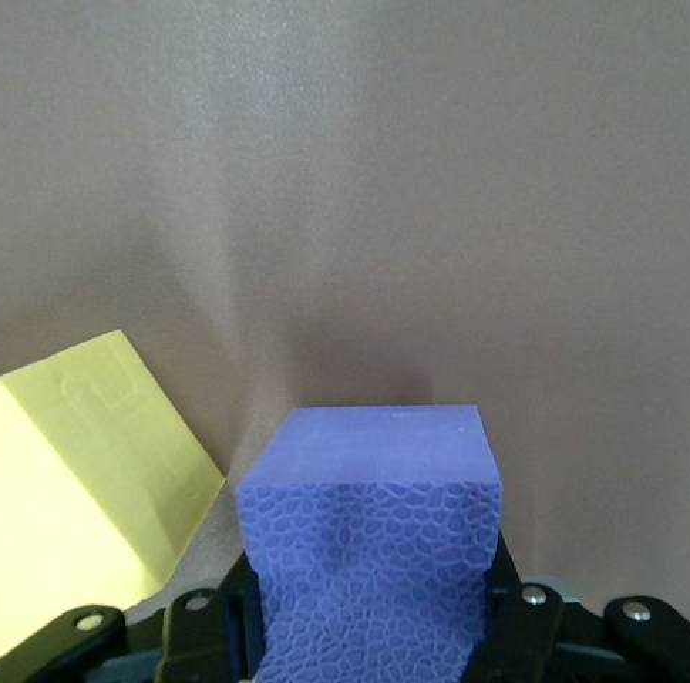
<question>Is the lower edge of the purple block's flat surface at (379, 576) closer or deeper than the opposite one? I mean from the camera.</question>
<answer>deeper</answer>
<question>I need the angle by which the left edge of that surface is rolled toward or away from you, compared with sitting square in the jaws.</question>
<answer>1 degree toward me</answer>
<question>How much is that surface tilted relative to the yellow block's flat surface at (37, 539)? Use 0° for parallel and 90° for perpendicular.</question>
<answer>6 degrees</answer>
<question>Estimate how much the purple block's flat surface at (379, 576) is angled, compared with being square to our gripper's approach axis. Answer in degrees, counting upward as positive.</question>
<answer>-1</answer>
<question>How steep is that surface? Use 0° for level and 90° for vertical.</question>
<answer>5 degrees</answer>
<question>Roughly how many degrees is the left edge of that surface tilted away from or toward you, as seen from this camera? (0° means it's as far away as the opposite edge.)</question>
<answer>2 degrees away from me</answer>
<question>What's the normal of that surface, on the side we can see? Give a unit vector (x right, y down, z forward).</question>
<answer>[-0.10, 0.12, -0.99]</answer>
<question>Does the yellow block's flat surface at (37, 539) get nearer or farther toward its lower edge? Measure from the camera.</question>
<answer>farther</answer>
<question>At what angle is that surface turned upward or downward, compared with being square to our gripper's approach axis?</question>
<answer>6 degrees downward</answer>
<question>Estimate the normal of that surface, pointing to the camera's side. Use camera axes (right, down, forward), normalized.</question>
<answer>[-0.05, 0.21, -0.98]</answer>
